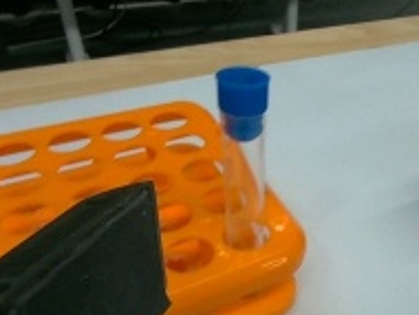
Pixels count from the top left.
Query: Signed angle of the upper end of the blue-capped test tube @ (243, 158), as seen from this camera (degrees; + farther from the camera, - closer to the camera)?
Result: -37
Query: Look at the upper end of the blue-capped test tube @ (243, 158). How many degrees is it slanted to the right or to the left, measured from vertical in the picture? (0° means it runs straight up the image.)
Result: 1° left
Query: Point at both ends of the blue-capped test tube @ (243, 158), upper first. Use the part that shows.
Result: (243, 66) and (245, 248)
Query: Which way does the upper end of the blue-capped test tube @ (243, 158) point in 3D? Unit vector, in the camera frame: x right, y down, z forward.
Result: x=-0.05, y=-0.81, z=-0.58
